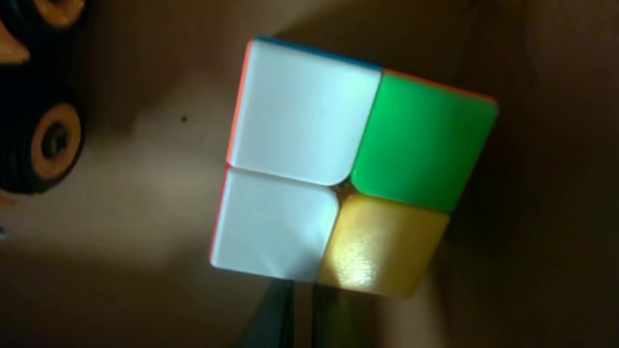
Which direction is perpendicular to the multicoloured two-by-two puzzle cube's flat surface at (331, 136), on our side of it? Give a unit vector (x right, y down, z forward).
x=0.05, y=0.37, z=-0.93
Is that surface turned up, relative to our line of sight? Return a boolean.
False
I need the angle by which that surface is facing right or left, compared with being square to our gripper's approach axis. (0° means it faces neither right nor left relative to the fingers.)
Right by 1°
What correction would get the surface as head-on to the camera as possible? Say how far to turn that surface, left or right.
Turn it left by 7°
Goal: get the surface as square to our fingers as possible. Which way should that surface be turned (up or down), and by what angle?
Turn it down by 5°
